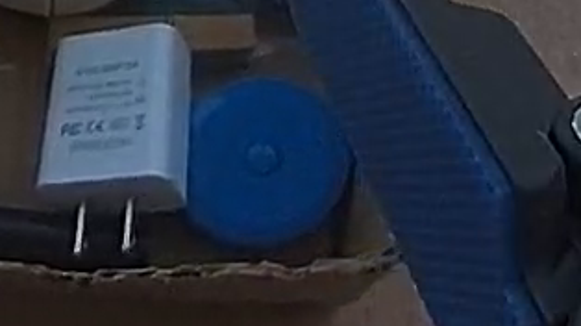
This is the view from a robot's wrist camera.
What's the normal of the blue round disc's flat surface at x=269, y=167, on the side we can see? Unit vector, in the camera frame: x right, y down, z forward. [0.17, -0.31, -0.94]
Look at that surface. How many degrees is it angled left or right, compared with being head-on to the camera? right by 9 deg
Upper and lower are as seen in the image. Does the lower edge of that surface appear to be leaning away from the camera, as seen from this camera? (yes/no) no
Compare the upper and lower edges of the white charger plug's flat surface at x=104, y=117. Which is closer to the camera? lower
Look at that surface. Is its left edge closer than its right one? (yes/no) no
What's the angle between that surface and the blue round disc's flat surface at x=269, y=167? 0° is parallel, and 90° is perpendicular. 24 deg
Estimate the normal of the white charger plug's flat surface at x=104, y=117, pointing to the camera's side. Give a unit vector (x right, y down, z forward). [-0.23, -0.41, -0.88]
